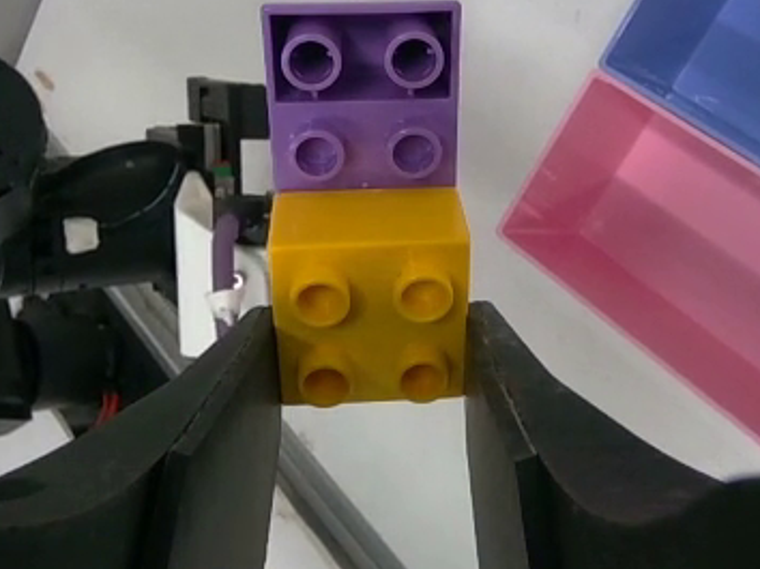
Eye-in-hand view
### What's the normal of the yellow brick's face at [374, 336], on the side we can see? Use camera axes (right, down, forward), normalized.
(0.05, 0.43, -0.90)

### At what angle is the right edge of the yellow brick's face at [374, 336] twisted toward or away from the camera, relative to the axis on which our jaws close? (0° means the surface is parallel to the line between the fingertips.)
Away by 4°

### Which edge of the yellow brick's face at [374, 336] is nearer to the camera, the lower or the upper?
Upper

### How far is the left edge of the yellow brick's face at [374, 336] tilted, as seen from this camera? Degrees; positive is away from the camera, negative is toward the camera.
-3

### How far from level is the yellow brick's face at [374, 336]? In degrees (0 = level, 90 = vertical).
47°

